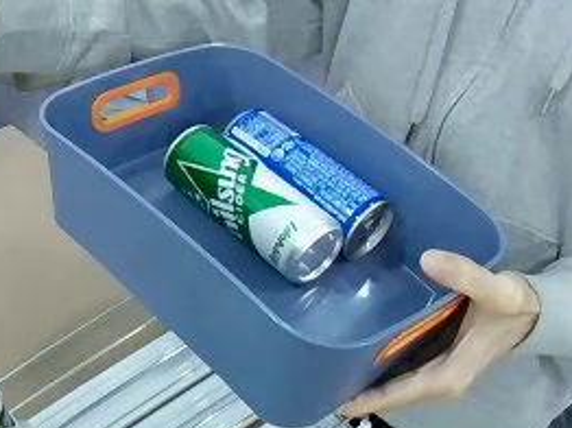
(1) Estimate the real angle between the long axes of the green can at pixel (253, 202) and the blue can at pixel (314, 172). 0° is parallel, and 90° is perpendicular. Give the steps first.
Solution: Ends: right (330, 265); left (173, 142)
Axis, left to right (right, down, forward): [0.69, 0.56, -0.46]
Other ends: right (387, 234); left (238, 113)
Other axis, left to right: [0.68, 0.60, -0.43]
Result: 3 degrees
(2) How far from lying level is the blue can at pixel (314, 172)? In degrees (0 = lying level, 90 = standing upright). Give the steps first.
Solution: Ends: right (387, 234); left (238, 113)
Axis, left to right (right, down, forward): [0.68, 0.60, -0.43]
Up: [0.09, -0.72, -0.69]
Result: 4 degrees
